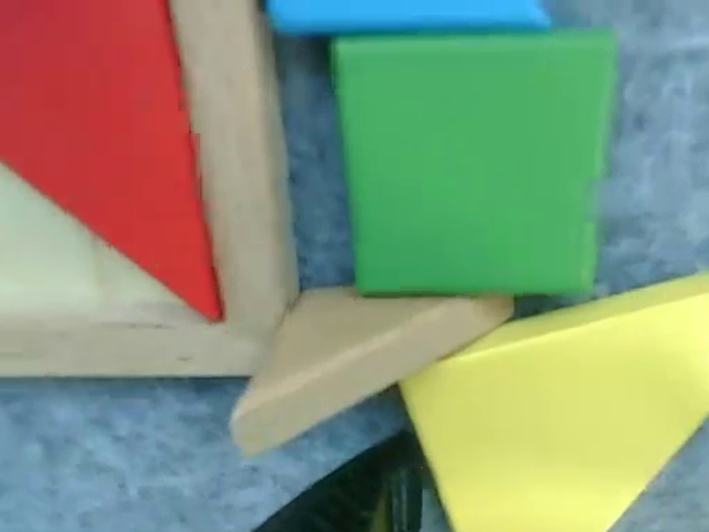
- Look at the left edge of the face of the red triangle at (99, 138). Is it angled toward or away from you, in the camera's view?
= Away
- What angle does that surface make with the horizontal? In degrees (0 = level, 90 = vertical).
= 2 degrees
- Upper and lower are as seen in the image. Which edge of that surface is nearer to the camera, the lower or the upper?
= Upper
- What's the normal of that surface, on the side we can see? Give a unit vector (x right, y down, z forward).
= [-0.11, 0.36, -0.93]
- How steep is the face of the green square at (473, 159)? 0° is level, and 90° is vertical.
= 2 degrees
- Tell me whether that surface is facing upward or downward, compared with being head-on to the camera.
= Down
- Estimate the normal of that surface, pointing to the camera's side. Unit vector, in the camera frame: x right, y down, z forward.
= [-0.18, 0.37, -0.91]
